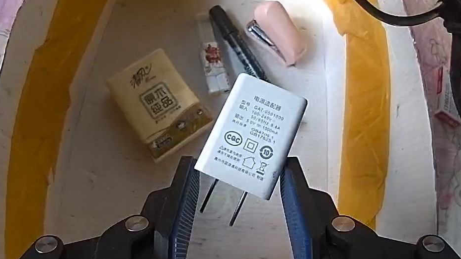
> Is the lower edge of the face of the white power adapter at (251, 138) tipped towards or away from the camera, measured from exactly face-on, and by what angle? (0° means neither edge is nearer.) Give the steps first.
Normal (right, down, forward): [0.01, -0.13, -0.99]
Result: Towards the camera by 6°.
